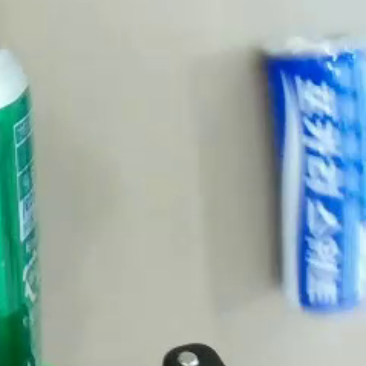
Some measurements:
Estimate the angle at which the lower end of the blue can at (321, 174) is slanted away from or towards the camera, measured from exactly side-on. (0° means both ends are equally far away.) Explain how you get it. Ends: lower (318, 311); upper (308, 37)
Axis, upper to lower (right, down, forward): x=0.11, y=0.95, z=0.30
Result: Away by 18 deg.
